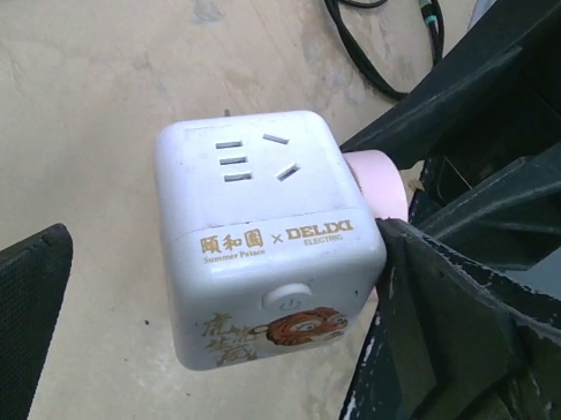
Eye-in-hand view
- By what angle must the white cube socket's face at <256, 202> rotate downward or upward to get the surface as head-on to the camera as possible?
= turn it downward by 34 degrees
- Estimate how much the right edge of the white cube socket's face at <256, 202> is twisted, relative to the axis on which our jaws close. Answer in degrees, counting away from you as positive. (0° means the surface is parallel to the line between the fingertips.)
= 5
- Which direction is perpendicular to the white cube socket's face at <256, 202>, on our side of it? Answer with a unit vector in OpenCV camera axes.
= x=0.14, y=-0.54, z=-0.83
